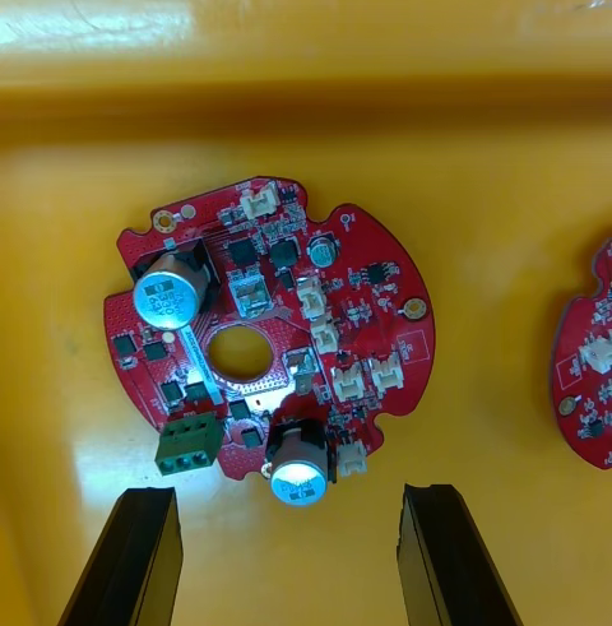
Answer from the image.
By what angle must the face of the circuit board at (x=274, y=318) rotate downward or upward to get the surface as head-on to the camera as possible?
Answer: Turn it 27 degrees up
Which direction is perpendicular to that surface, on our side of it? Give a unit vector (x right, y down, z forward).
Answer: x=0.01, y=0.45, z=-0.89
